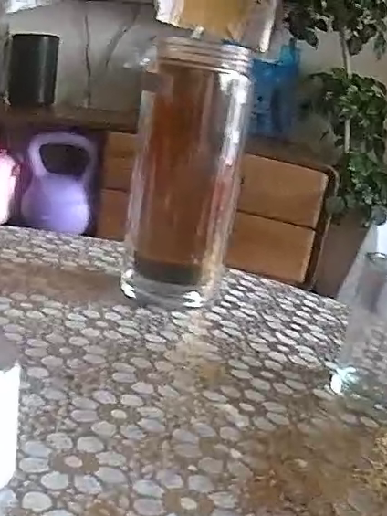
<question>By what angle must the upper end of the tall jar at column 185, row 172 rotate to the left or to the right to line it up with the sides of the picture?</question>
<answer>turn it left by 6°</answer>
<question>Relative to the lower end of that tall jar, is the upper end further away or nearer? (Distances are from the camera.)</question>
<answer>nearer</answer>
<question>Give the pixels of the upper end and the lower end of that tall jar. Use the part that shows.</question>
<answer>column 198, row 39 and column 170, row 307</answer>
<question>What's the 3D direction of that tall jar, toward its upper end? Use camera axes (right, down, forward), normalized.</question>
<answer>[0.13, -0.94, -0.31]</answer>
